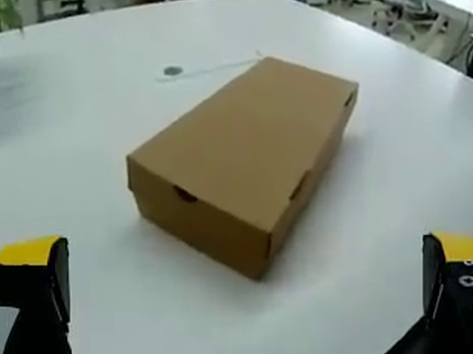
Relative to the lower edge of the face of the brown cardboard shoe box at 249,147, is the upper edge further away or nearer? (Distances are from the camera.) further away
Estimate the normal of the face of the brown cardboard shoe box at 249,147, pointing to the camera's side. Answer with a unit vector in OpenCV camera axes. (0.04, -0.70, -0.71)
